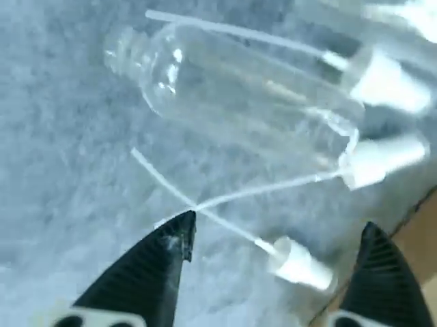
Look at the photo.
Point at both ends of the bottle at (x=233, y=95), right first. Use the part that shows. (x=355, y=143) and (x=105, y=44)
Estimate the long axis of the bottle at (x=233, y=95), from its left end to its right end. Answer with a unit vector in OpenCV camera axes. (0.93, 0.33, 0.13)
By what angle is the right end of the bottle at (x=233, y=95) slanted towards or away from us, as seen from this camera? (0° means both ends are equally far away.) 7° away
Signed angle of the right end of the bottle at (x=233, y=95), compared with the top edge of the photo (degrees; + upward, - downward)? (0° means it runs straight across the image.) -22
